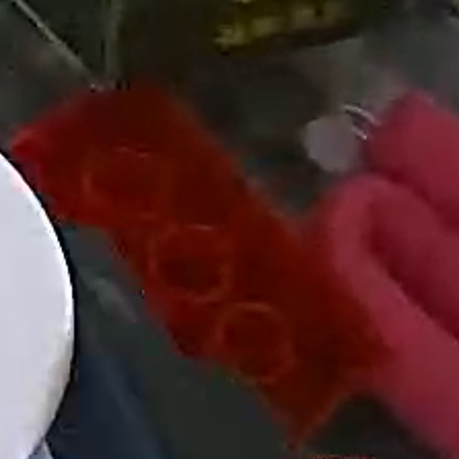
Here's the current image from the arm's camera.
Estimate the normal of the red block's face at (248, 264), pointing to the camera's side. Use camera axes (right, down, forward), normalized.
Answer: [0.32, -0.36, -0.88]
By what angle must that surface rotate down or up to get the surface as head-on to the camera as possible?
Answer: turn it 21° down
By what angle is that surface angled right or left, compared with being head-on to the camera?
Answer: 21° right
